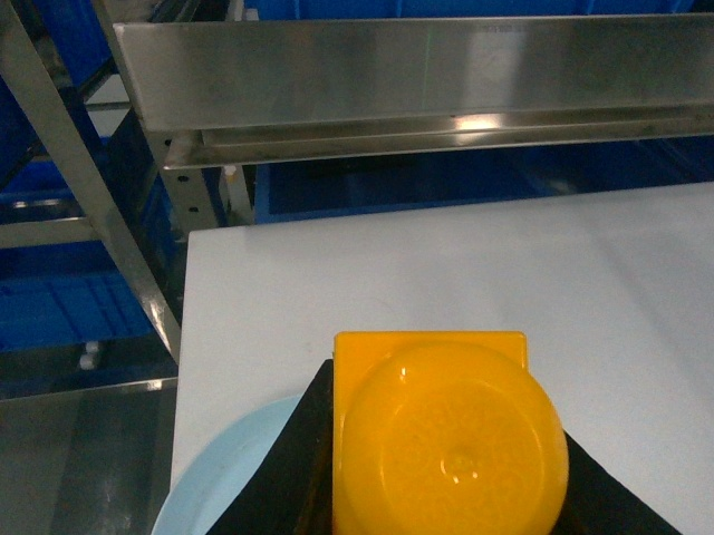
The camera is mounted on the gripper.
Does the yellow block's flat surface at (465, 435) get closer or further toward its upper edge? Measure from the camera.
further
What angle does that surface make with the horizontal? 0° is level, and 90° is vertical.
10°
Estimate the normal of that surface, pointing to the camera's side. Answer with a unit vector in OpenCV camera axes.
x=-0.02, y=-0.49, z=-0.87
